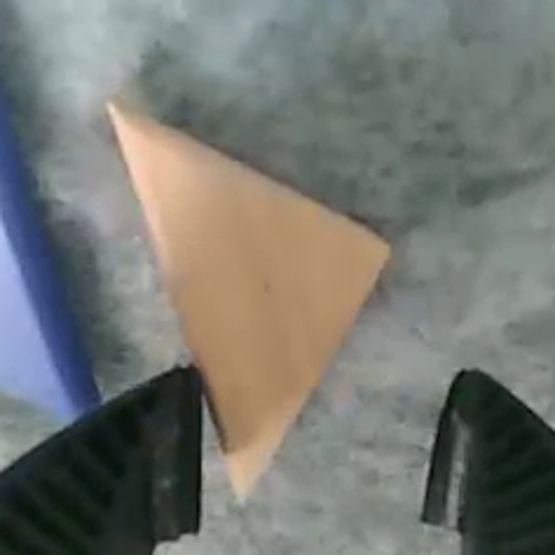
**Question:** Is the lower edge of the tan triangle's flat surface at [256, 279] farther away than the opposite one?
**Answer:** yes

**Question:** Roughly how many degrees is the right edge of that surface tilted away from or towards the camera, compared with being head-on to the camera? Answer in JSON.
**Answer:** {"direction": "towards", "degrees": 2}

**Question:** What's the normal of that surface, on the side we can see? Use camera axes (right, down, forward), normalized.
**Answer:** [-0.01, 0.40, -0.91]

